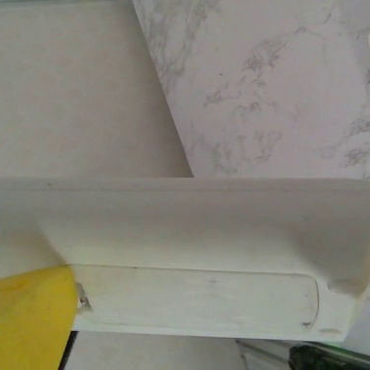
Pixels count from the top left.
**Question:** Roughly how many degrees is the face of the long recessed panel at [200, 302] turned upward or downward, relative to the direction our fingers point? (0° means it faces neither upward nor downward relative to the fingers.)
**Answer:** 7 degrees down

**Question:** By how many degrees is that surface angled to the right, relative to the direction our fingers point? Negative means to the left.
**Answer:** -4

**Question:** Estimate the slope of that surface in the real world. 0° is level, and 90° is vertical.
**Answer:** 52 degrees

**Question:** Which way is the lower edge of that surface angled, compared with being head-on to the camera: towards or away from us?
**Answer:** Away

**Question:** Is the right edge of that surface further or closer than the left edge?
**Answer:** Closer

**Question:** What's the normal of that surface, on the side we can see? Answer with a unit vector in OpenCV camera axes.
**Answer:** [-0.19, 0.61, -0.77]

